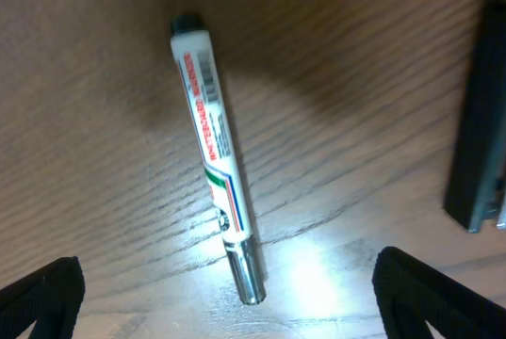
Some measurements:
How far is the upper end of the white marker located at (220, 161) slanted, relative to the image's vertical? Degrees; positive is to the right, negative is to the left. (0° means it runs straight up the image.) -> -14
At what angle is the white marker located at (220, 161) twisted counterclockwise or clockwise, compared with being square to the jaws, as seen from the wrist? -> 13 deg CCW
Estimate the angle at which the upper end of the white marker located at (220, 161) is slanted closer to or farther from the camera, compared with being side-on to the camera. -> 20 deg closer
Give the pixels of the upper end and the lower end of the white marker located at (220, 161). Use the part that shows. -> (184, 14) and (254, 304)
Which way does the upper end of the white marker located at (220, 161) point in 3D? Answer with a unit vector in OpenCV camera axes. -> x=-0.19, y=-0.92, z=-0.33
